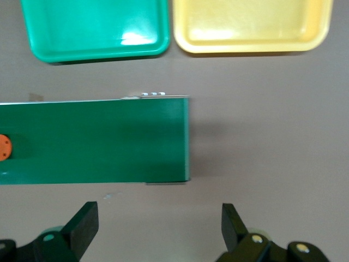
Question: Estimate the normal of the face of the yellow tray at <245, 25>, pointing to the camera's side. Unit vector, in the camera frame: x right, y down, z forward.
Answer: [-0.03, 0.21, -0.98]

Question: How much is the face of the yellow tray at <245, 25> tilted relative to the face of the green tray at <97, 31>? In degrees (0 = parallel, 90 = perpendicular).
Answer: 0 deg

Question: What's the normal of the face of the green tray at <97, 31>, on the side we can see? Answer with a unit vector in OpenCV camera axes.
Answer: [-0.02, 0.20, -0.98]

